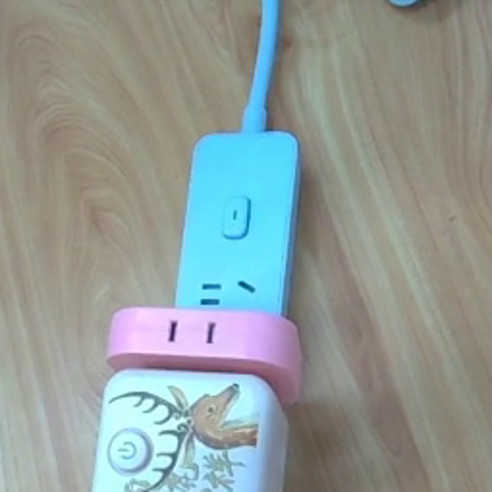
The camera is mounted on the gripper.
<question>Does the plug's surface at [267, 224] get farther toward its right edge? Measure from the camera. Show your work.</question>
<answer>Normal (right, down, forward): (-0.15, -0.40, -0.90)
Result: no</answer>
